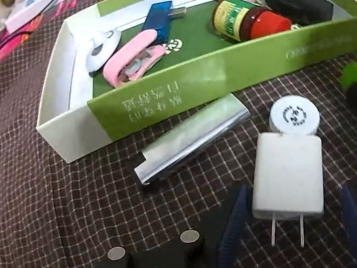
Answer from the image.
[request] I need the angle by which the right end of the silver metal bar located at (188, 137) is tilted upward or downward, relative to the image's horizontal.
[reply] 34° up.
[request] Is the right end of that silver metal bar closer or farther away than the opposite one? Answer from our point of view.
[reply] Farther away.
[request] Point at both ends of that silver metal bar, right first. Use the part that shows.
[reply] (243, 101) and (135, 175)
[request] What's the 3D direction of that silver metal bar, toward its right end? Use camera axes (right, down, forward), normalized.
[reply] [0.83, -0.54, 0.13]
